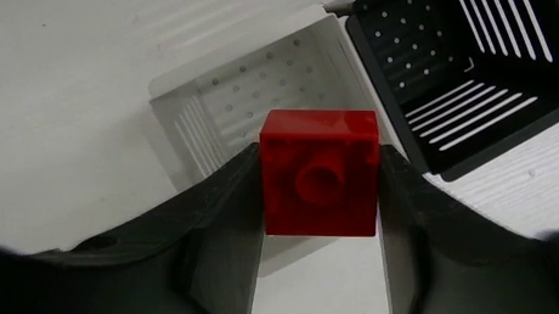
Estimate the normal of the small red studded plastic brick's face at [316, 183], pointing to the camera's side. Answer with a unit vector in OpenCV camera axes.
[-0.18, 0.38, -0.91]
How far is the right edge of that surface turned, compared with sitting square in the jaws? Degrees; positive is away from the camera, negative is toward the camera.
-4
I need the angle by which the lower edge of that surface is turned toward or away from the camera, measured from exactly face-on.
Away from the camera by 26°
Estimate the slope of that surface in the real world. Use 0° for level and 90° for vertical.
15°
